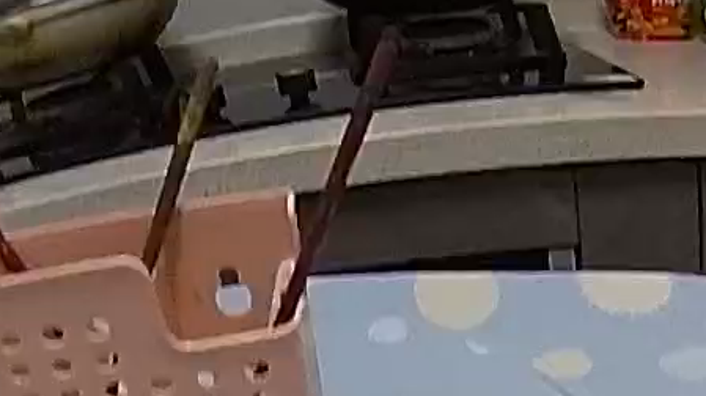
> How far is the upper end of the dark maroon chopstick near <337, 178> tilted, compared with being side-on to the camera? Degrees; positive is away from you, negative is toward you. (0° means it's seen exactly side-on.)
-1
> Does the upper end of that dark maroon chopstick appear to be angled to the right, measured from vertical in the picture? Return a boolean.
True
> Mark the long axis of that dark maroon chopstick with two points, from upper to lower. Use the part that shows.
<395, 28> and <278, 329>
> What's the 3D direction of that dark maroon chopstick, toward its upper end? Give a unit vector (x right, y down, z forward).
x=0.37, y=-0.93, z=-0.03
